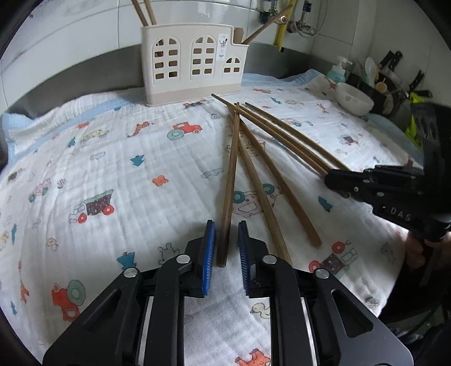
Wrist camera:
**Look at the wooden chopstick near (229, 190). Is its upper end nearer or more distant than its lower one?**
more distant

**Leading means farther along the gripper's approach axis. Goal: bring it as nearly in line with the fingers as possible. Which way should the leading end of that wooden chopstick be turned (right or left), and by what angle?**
turn it left by 7°

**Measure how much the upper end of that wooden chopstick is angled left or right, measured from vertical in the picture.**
right by 7°

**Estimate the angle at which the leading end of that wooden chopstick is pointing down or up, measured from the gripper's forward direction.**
up by 35°

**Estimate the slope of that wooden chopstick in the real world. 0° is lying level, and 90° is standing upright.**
2°

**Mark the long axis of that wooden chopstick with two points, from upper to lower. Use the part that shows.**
(238, 112) and (220, 267)

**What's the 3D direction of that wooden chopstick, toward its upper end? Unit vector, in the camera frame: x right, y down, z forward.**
x=0.11, y=-0.77, z=0.63

